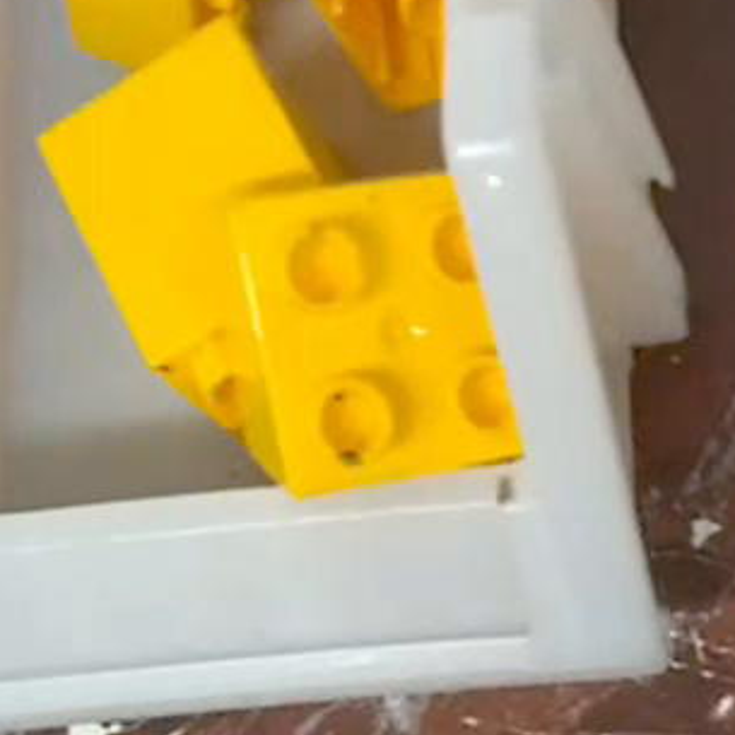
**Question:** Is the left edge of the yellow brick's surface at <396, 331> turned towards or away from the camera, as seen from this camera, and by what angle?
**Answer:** Towards by 5 degrees

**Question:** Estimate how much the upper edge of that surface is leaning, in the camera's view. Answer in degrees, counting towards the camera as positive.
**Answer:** 5

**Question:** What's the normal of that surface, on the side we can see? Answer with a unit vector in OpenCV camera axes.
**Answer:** x=0.07, y=0.10, z=-0.99

